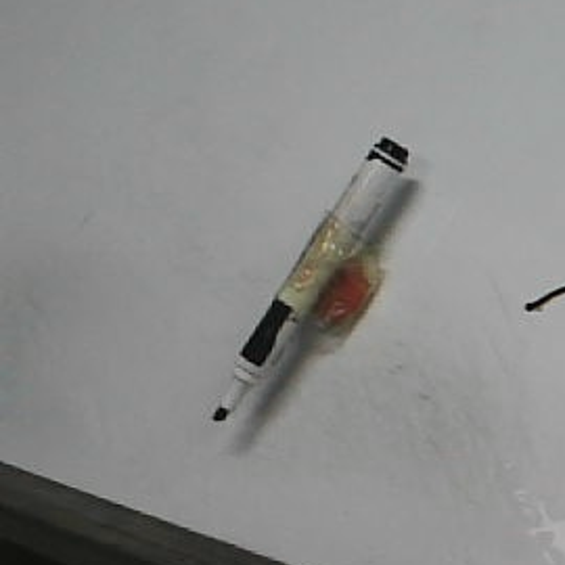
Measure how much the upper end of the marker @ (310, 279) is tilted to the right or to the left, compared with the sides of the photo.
right by 35 degrees

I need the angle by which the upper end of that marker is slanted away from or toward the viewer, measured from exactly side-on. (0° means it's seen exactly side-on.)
toward by 8 degrees

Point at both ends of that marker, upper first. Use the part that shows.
(401, 147) and (213, 419)

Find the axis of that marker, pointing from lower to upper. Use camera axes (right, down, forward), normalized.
(0.54, -0.83, -0.14)

